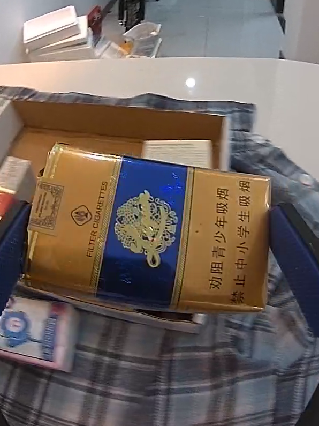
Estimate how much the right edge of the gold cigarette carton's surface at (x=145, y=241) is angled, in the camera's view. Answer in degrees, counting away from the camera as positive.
4

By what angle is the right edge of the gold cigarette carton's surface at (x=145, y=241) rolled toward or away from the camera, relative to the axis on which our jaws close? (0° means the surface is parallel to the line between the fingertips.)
away by 4 deg

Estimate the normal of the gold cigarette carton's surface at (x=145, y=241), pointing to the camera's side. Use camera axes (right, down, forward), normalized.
x=0.11, y=-0.20, z=-0.97

